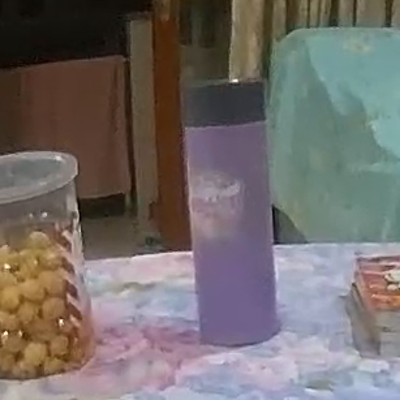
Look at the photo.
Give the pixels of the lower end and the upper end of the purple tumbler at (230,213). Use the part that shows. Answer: (242,345) and (222,81)
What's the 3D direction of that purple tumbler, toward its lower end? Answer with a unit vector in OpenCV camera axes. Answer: [0.09, 0.99, 0.13]
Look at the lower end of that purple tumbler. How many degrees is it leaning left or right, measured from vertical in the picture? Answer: 4 deg right.
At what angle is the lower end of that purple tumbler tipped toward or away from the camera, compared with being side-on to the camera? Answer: 9 deg away.
